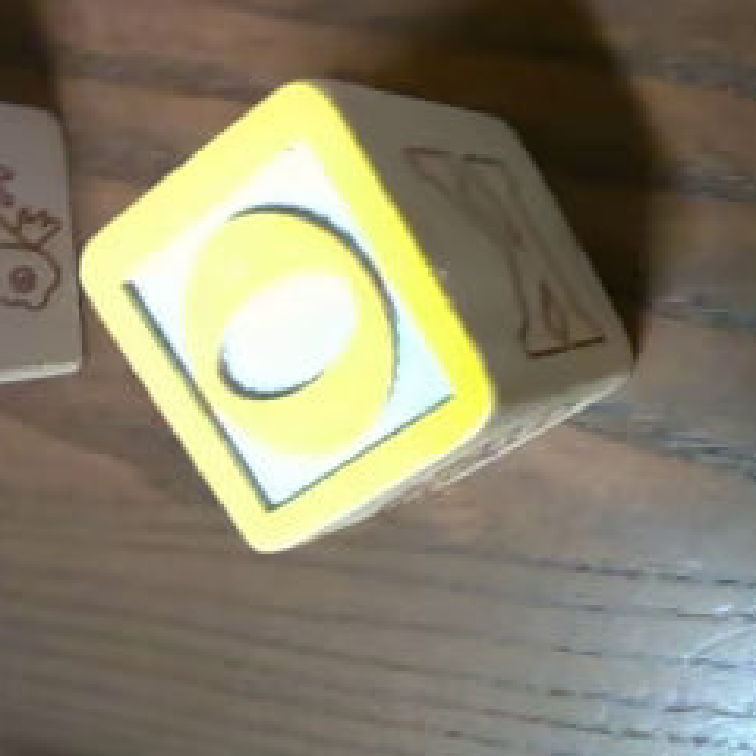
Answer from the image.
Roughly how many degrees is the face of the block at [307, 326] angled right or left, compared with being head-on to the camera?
left by 38°
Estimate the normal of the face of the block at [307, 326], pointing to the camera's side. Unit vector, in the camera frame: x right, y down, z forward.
(-0.57, 0.14, -0.81)
